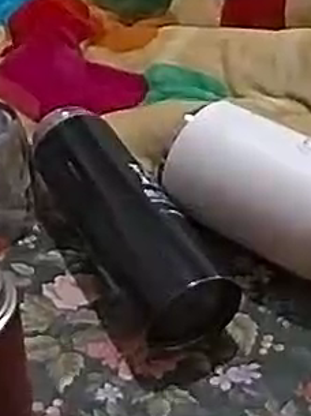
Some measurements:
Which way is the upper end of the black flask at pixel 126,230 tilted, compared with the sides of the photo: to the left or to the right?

to the left

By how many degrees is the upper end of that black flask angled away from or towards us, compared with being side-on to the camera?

43 degrees away from us

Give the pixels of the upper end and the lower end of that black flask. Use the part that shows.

46,119 and 208,339

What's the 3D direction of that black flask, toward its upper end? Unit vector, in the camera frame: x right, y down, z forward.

(-0.46, -0.59, 0.66)

